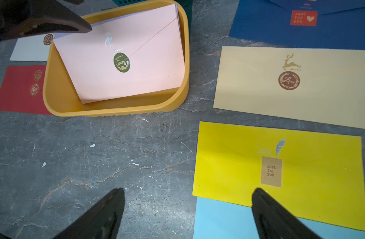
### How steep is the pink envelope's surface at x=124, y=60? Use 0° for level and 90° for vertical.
34°

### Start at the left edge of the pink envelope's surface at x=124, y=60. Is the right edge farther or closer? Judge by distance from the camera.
closer

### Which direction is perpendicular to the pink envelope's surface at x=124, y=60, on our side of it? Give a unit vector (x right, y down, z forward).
x=-0.15, y=0.41, z=-0.90

